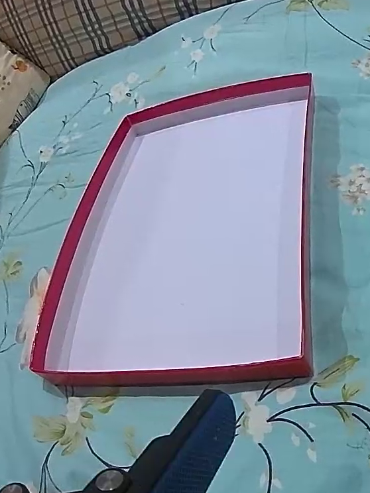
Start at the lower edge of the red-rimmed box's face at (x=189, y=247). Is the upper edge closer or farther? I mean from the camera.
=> farther
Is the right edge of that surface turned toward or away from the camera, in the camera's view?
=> toward
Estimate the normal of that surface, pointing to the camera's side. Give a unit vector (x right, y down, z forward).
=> [-0.42, -0.59, -0.68]
